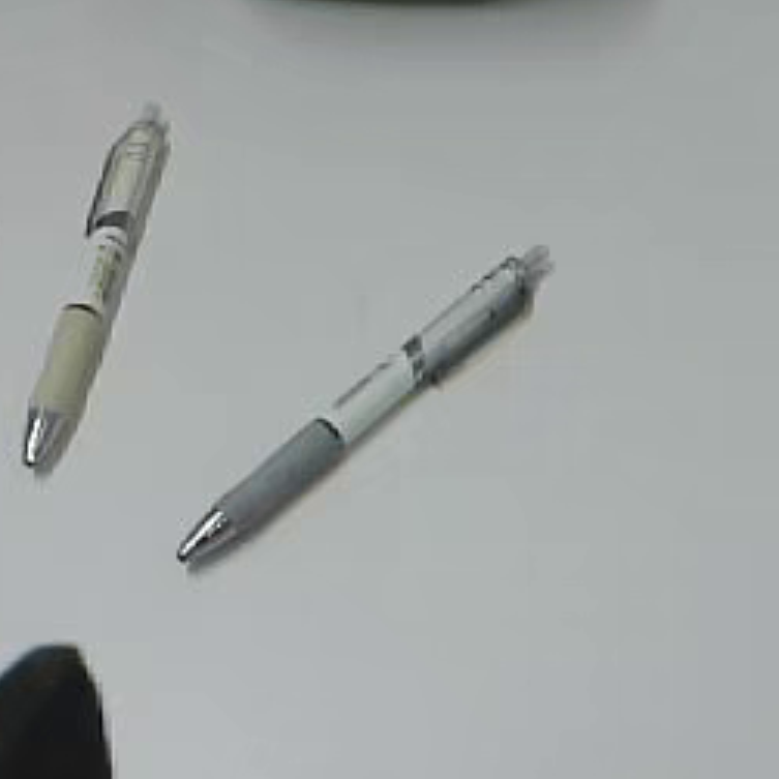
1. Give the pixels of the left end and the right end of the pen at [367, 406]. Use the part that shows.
[182, 561] and [549, 255]
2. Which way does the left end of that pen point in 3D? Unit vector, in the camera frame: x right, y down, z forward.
(-0.70, 0.59, -0.41)
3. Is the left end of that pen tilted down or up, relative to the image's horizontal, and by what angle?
40° down
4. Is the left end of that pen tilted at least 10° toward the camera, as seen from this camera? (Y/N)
Y
